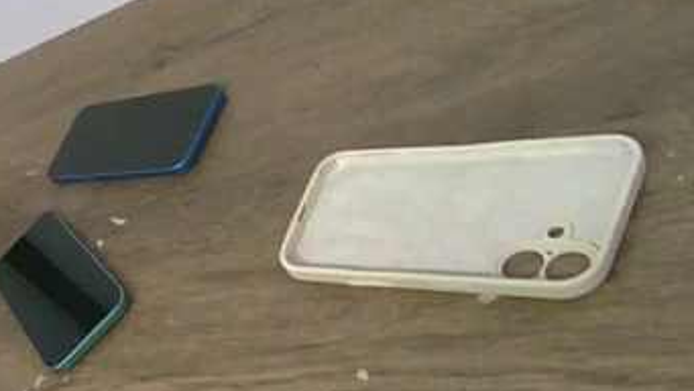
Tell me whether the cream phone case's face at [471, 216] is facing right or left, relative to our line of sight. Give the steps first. Normal (right, down, forward): [-0.40, -0.57, -0.72]
Result: Left
